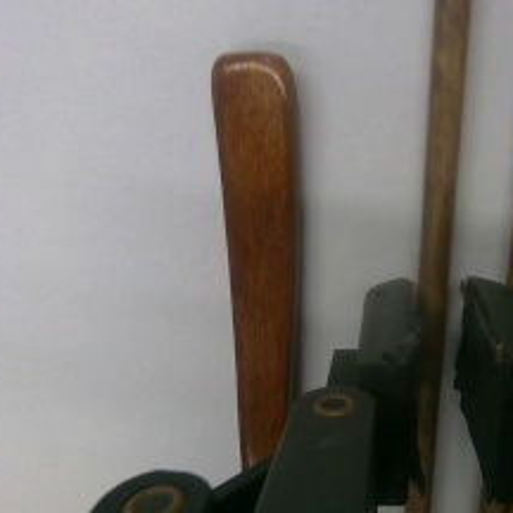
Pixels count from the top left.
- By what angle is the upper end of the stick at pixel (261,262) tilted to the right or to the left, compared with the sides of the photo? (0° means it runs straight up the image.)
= left by 1°
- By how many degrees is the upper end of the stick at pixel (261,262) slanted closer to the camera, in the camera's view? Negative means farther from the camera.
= 11
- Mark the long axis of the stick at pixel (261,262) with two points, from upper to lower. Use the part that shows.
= (258,54) and (266,464)
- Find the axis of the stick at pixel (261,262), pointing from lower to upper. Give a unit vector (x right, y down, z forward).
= x=-0.01, y=-0.99, z=-0.15
